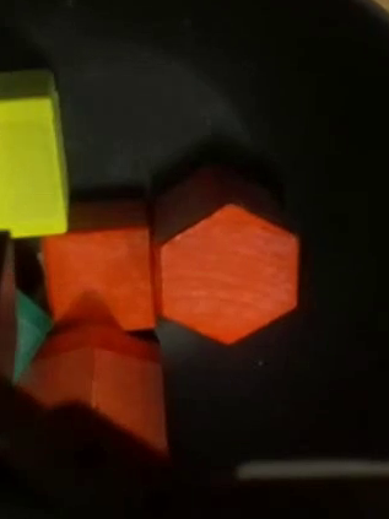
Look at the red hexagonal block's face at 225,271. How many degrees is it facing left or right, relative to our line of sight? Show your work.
Normal (right, down, forward): x=0.06, y=0.50, z=-0.87
Result: right by 6°
